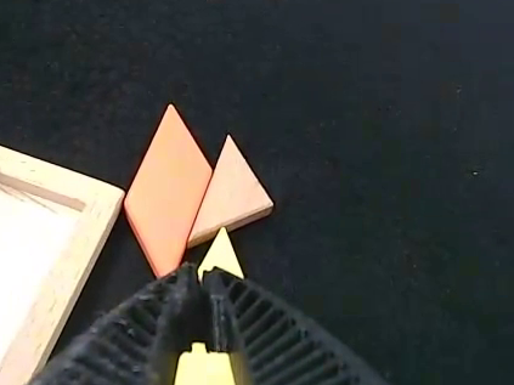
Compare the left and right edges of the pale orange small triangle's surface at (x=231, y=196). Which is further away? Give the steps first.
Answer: Normal (right, down, forward): (0.19, -0.48, -0.86)
Result: right
